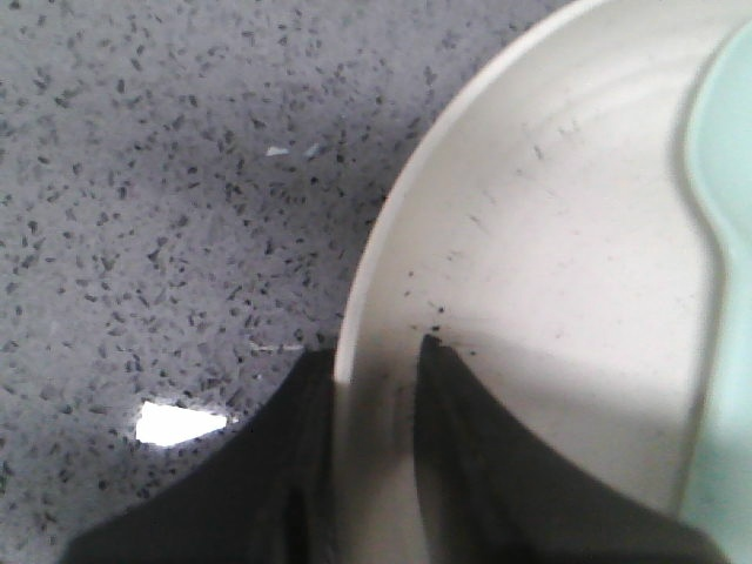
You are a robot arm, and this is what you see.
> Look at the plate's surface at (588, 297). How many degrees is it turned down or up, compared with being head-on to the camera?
down by 1 degree
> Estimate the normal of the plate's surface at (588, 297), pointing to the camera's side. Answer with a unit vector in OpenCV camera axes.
x=0.04, y=0.00, z=-1.00
